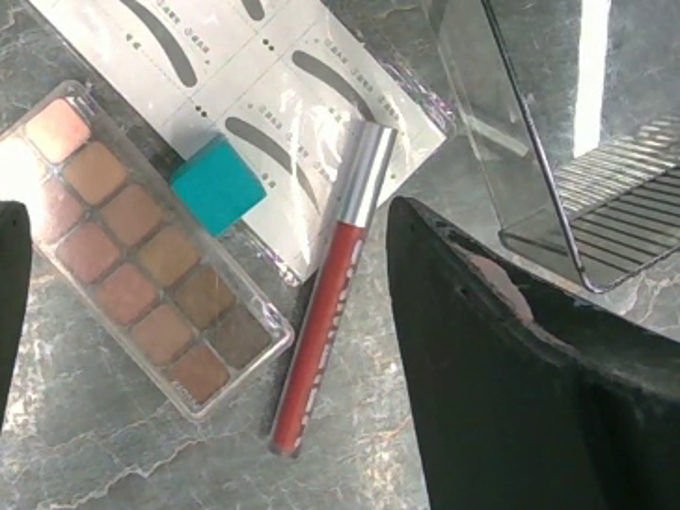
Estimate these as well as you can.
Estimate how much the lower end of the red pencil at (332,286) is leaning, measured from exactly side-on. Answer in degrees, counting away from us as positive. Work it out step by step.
Ends: lower (282,455); upper (378,125)
Axis, upper to lower (right, down, forward): x=-0.29, y=0.95, z=0.11
Result: 9
